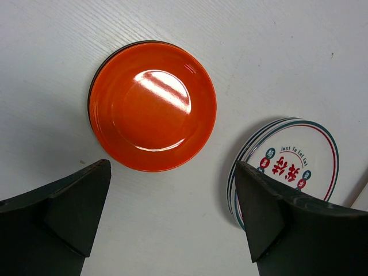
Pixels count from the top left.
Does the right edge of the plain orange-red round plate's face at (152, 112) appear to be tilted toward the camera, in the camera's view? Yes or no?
no
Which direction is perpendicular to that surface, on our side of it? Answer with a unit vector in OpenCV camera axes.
(0.31, 0.22, -0.92)
